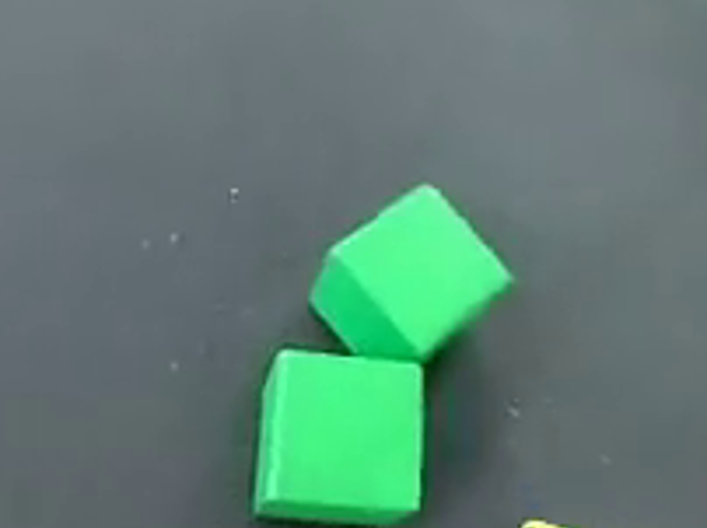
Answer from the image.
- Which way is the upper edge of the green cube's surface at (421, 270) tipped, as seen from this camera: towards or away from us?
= away
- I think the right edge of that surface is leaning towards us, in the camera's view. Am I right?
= no
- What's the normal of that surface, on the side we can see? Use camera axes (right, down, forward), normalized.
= [0.20, -0.43, -0.88]
